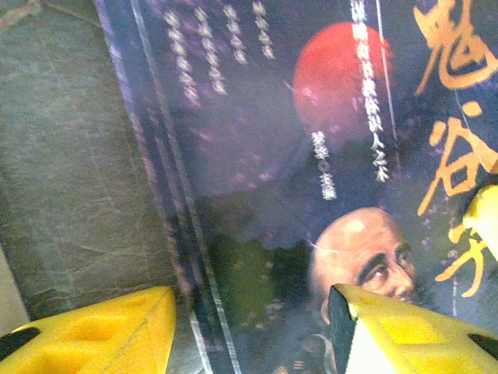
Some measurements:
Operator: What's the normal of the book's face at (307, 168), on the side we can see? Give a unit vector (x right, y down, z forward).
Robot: x=0.27, y=0.16, z=-0.95
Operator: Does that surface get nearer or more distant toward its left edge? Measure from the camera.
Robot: Nearer
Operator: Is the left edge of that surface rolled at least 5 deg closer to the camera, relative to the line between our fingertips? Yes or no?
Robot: Yes
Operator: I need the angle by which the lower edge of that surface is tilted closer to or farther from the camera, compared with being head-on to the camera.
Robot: Farther by 7 deg
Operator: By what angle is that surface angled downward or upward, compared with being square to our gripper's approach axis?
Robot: Up by 16 deg
